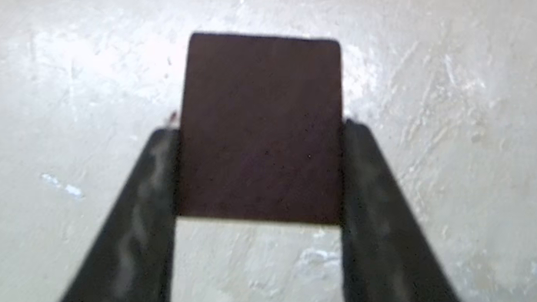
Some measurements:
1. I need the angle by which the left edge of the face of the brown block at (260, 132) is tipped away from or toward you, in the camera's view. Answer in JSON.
{"direction": "away", "degrees": 1}
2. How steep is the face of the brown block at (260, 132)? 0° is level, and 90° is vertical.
35 deg
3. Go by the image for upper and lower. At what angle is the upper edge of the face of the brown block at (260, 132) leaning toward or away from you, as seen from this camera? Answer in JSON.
{"direction": "away", "degrees": 2}
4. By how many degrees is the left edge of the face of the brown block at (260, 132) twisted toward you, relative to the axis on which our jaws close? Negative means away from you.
-2
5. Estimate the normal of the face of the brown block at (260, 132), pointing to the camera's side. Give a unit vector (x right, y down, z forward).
x=-0.01, y=-0.02, z=-1.00
